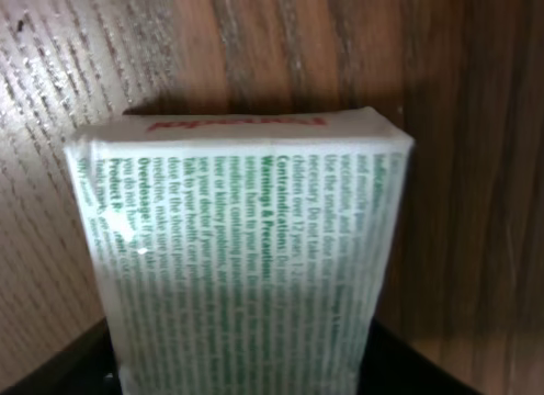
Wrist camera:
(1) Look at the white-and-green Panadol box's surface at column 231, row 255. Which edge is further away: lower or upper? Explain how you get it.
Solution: Normal (right, down, forward): x=0.08, y=0.37, z=-0.92
Result: Lower
